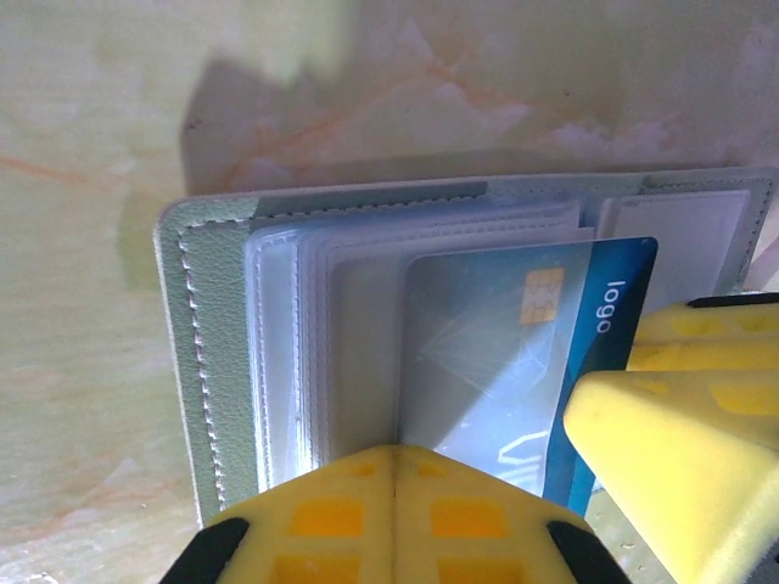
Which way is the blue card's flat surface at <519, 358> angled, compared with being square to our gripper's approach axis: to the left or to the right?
Right

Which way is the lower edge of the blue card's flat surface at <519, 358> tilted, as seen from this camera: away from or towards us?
Away

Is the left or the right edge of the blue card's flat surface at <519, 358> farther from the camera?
Right

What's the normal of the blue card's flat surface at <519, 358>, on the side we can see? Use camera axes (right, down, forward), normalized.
(0.30, 0.42, -0.86)

